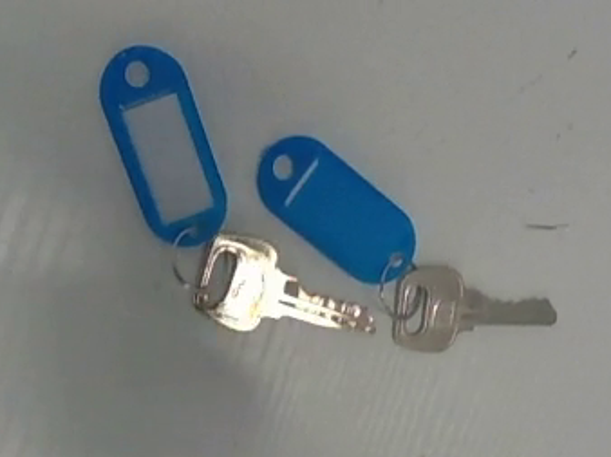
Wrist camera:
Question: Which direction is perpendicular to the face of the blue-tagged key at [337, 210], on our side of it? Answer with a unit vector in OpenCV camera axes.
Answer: (0.25, 0.01, -0.97)

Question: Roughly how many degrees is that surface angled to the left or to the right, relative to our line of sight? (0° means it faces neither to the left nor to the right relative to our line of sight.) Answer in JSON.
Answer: {"direction": "right", "degrees": 17}

